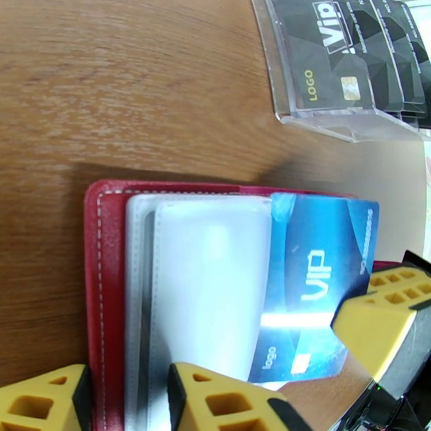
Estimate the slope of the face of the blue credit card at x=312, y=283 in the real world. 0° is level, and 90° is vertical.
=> 26 degrees
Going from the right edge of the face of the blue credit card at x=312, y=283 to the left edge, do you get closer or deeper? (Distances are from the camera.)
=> Closer
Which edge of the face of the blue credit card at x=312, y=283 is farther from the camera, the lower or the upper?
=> Lower
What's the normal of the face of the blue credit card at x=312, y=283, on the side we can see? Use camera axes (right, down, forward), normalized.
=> x=0.22, y=0.12, z=-0.97
